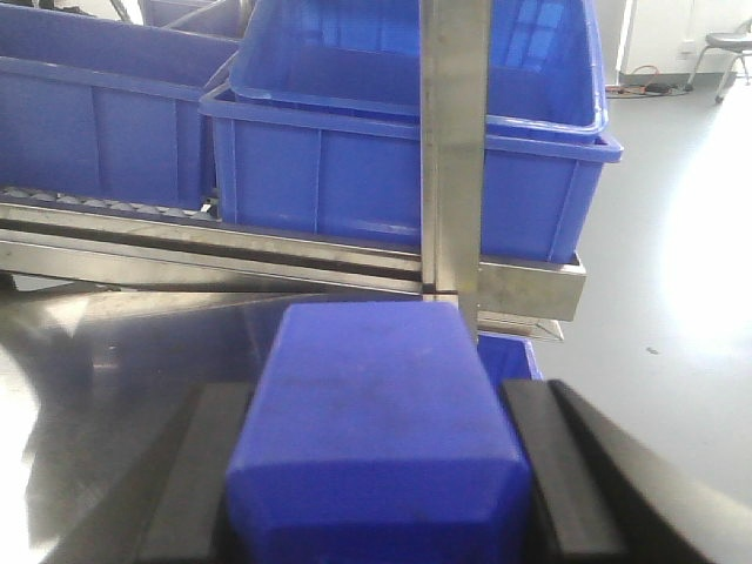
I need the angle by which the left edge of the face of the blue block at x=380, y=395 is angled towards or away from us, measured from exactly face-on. 4° away
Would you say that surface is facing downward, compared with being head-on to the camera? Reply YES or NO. NO
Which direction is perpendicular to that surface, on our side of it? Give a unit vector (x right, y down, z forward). x=-0.04, y=-0.92, z=-0.39
